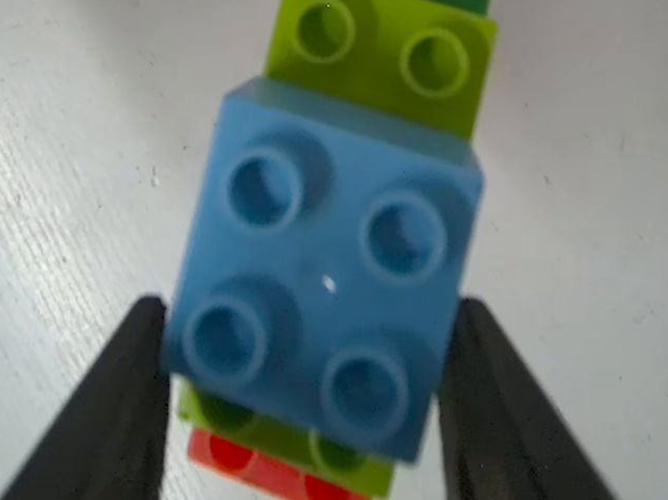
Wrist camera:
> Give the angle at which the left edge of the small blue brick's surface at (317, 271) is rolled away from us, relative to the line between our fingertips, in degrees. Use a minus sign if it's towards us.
3
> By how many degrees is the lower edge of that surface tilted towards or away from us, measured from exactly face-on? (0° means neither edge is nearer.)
23 degrees away from us
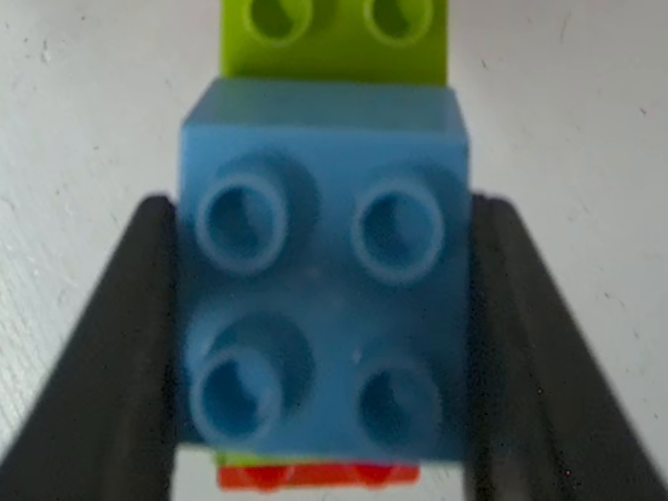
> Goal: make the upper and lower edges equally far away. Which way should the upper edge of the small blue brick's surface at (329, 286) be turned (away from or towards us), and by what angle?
turn it 24 degrees away from us
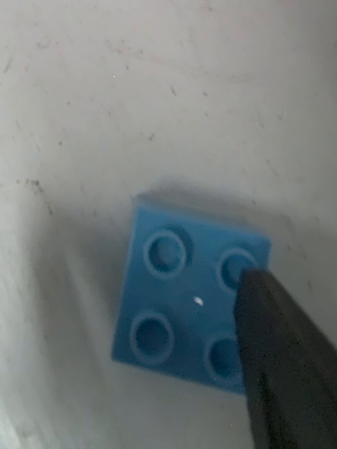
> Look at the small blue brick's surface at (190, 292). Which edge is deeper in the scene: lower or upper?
the lower edge
